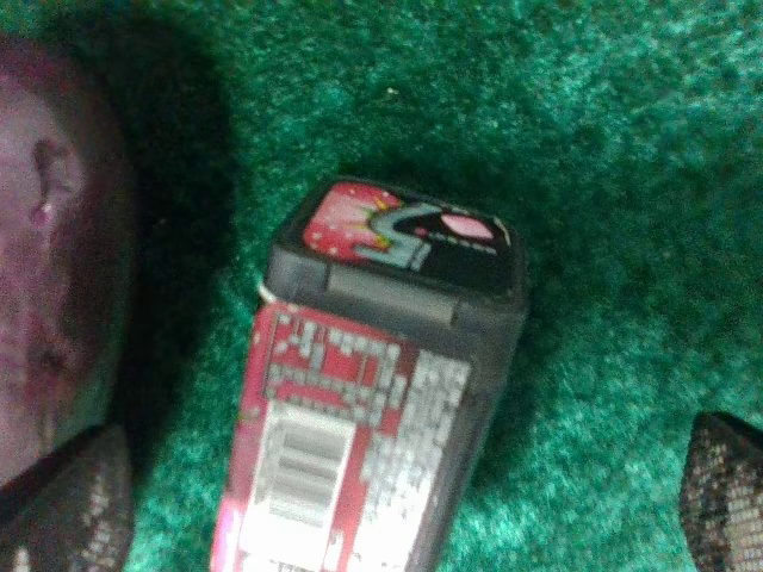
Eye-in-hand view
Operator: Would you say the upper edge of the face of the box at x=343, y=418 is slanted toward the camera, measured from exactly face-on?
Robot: yes
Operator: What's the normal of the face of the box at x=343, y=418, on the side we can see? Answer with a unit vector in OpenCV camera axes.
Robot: x=-0.13, y=0.40, z=-0.91
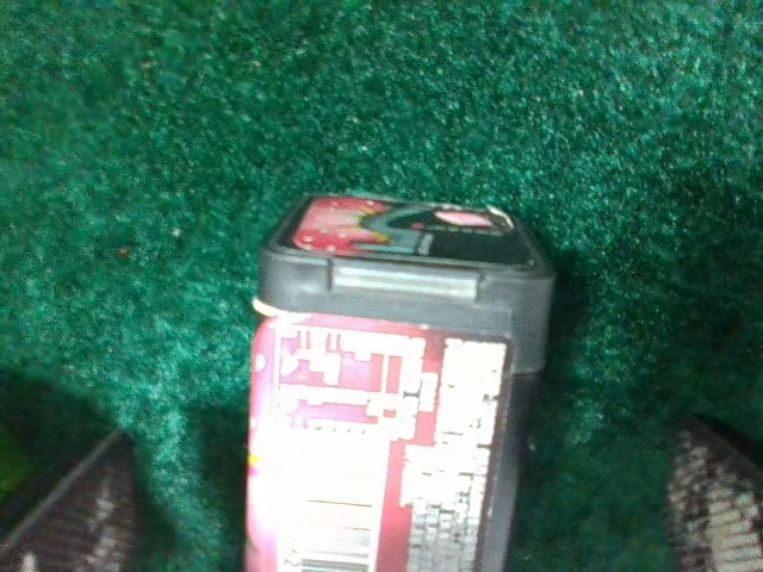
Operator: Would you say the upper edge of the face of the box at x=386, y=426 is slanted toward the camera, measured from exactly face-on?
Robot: yes
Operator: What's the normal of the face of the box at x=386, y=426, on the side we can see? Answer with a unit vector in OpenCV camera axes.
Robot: x=-0.01, y=0.35, z=-0.94
